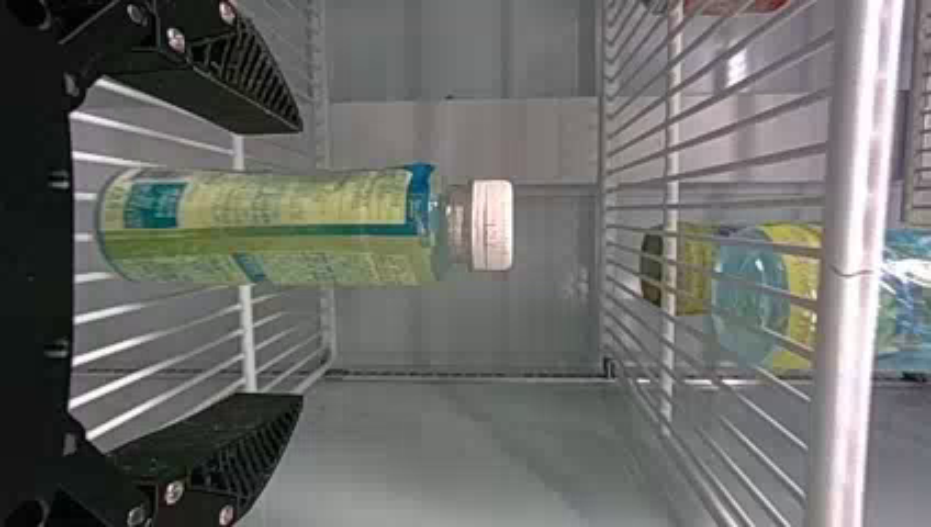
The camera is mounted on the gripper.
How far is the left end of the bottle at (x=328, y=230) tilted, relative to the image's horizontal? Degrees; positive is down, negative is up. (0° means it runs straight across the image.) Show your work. Ends: left (x=97, y=229); right (x=512, y=232)
Result: 0
